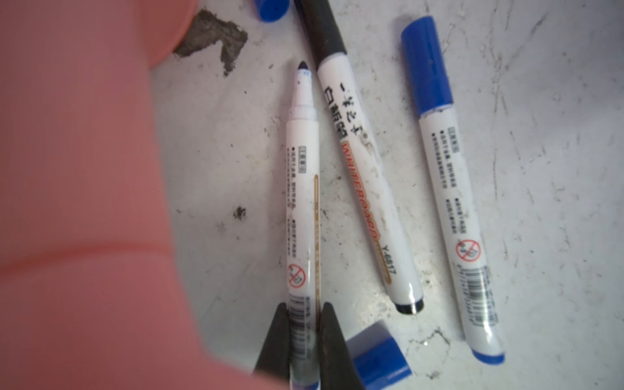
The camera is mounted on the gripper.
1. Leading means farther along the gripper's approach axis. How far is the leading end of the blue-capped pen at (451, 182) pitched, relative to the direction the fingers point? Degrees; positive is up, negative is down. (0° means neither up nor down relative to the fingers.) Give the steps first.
Ends: upper (416, 19); lower (489, 364)
Axis, lower to upper (right, down, forward): x=-0.24, y=-0.97, z=-0.05
Fingers: x=-0.04, y=-0.46, z=0.89
Result: 65
